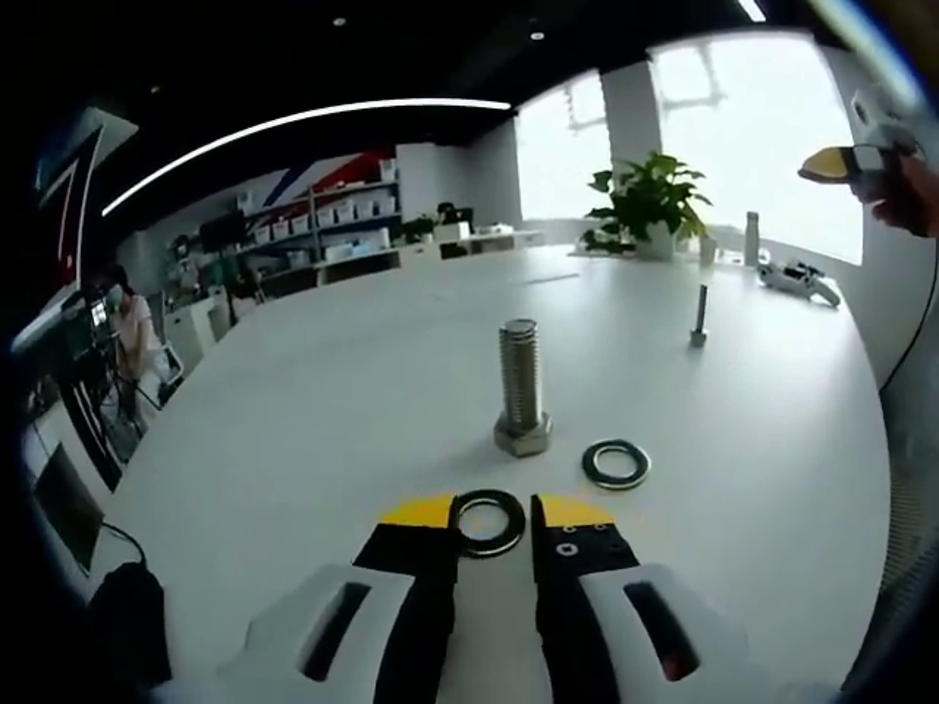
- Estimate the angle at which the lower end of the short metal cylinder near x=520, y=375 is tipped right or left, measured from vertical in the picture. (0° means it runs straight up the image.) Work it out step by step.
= Ends: lower x=525, y=431; upper x=515, y=319
Result: Right by 5 degrees.
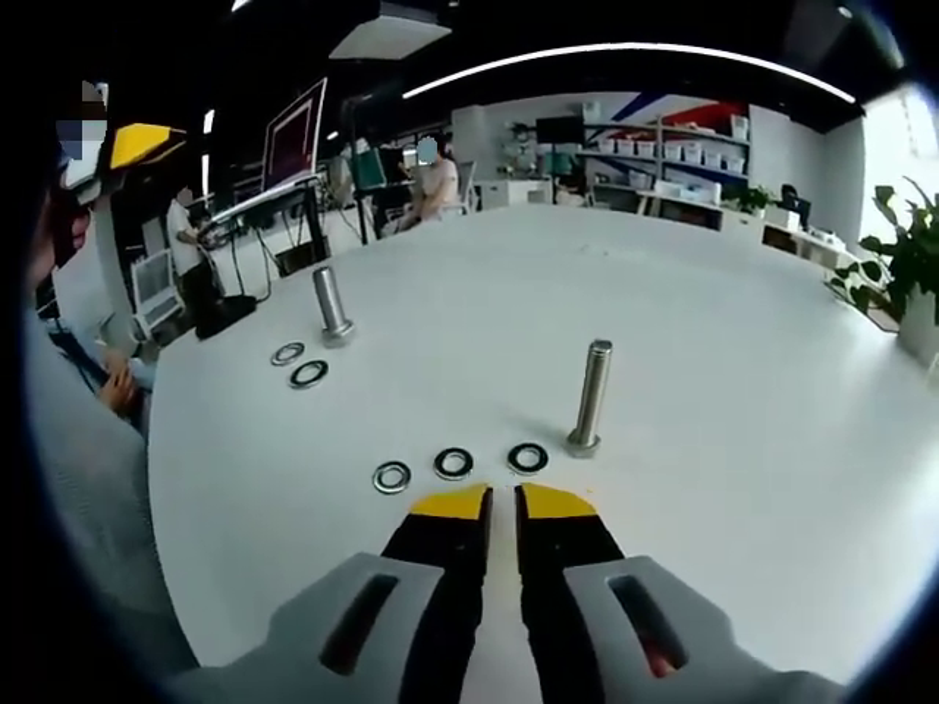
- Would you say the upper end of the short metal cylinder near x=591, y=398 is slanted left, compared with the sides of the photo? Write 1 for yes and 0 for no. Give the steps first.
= Ends: upper x=602, y=340; lower x=579, y=457
Result: 0
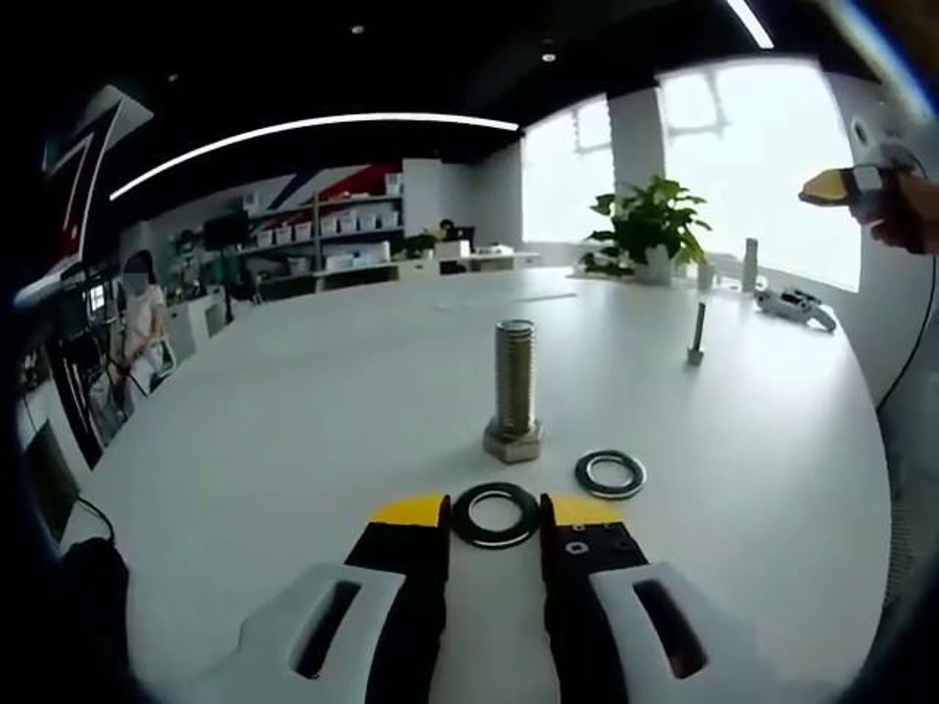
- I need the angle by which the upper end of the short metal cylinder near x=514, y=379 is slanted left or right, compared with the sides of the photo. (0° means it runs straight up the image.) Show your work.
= Ends: upper x=513, y=320; lower x=515, y=437
Result: Left by 1 degree.
